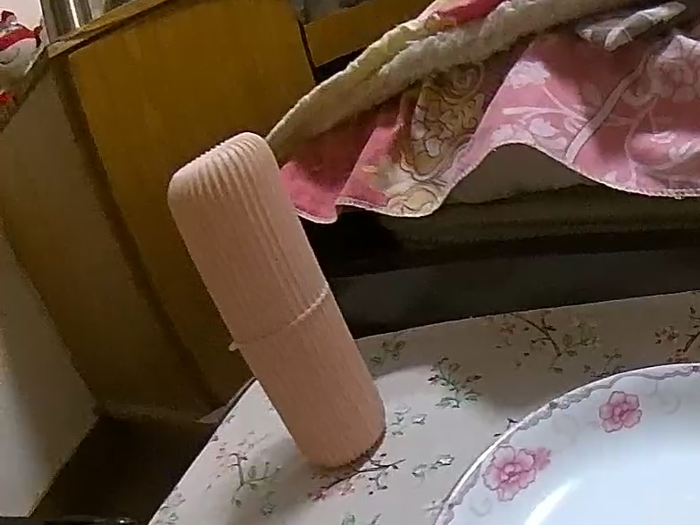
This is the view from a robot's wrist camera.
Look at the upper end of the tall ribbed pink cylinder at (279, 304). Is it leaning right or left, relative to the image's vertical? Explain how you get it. Ends: upper (211, 149); lower (362, 455)
Result: Left.
